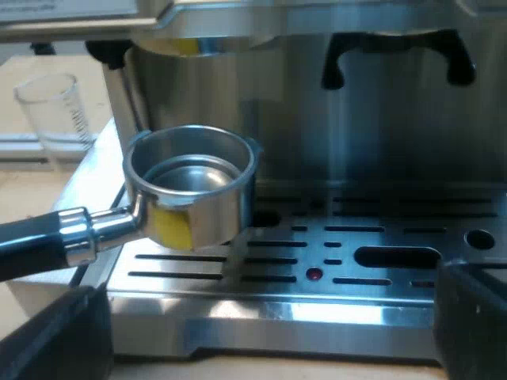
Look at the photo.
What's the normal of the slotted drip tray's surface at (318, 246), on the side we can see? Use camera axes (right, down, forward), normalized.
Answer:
(-0.09, -0.76, -0.64)
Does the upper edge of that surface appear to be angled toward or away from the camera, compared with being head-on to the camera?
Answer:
Away.
